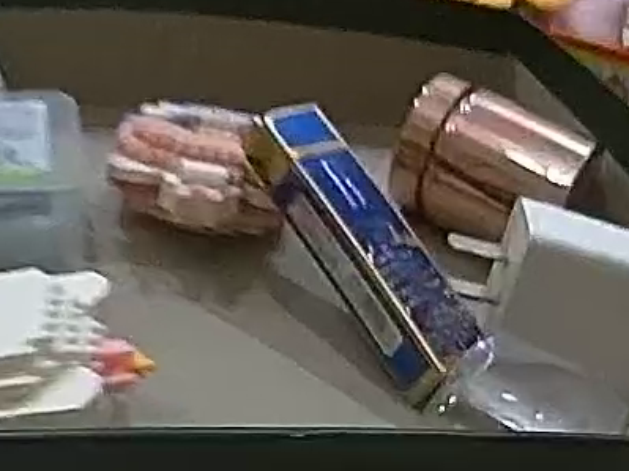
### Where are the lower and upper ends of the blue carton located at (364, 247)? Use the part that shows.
(454, 388) and (267, 111)

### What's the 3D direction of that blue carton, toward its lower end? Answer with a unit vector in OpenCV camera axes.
[0.51, 0.79, -0.35]

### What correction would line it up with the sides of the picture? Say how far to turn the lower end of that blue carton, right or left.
Turn it left by 34 deg

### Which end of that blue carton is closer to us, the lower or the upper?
Lower

